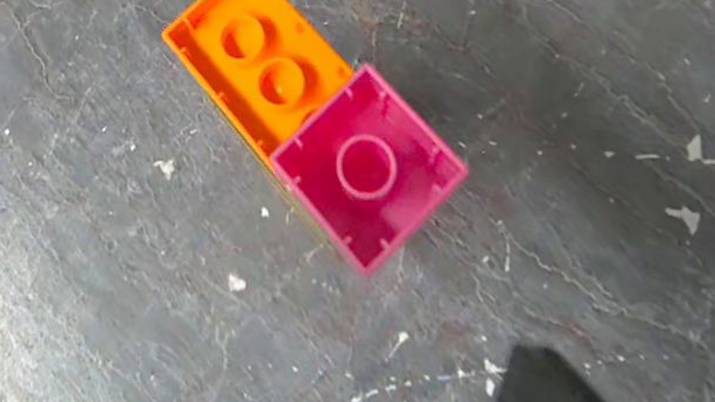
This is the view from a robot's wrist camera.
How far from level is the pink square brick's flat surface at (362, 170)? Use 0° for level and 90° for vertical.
6 degrees
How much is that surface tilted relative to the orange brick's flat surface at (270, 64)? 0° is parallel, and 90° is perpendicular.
9 degrees
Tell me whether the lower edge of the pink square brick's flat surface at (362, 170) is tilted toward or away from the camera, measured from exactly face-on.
Toward
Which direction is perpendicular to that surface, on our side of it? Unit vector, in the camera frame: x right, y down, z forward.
x=0.04, y=-0.20, z=-0.98
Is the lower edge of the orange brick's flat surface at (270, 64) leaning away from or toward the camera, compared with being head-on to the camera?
Toward
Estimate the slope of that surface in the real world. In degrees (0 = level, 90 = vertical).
3 degrees
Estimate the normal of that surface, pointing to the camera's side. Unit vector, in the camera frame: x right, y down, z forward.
x=-0.09, y=-0.14, z=-0.99
